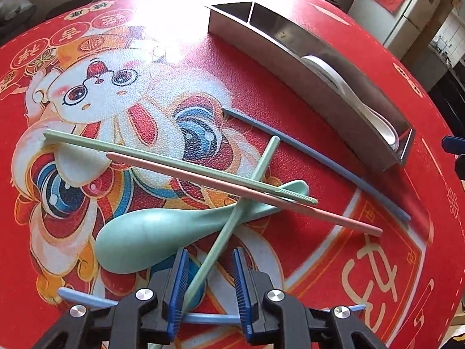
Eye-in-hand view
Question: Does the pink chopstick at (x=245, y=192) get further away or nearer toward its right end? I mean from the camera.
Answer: Further away.

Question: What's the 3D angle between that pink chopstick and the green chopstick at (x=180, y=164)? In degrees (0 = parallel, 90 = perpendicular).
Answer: 6°.

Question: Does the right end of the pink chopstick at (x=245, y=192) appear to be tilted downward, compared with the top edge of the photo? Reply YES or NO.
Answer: YES

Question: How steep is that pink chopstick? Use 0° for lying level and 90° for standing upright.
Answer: 2°.

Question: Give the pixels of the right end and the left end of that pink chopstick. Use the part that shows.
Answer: (x=382, y=234) and (x=106, y=154)

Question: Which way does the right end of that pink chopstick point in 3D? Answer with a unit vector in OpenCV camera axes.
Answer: [0.95, 0.28, 0.13]

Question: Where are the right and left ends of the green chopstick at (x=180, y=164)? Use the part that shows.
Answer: (x=317, y=203) and (x=43, y=133)

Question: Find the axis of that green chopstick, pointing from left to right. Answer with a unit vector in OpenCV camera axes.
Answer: [0.96, 0.26, 0.02]

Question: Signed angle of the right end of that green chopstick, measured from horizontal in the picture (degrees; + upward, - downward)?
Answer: -14

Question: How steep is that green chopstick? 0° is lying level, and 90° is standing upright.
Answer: 4°.

